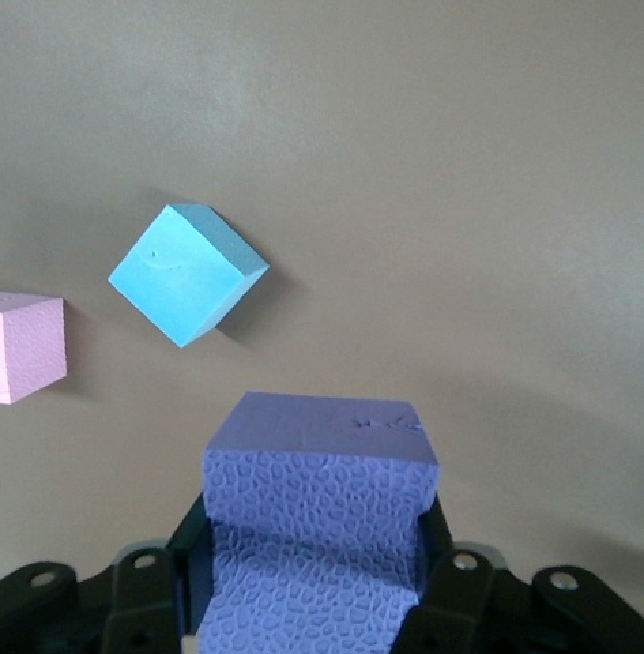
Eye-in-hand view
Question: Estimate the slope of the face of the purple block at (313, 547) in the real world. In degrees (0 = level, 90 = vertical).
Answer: 9°

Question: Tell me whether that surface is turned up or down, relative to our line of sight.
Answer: down

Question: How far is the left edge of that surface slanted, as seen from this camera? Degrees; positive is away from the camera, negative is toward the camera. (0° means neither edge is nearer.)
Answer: 2

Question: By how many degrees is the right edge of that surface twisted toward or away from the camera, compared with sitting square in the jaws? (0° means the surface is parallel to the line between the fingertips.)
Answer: away by 2°

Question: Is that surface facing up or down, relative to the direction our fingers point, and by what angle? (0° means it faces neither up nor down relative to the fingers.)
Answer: down by 3°

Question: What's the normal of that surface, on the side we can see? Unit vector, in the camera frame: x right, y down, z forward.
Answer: x=-0.02, y=0.13, z=-0.99

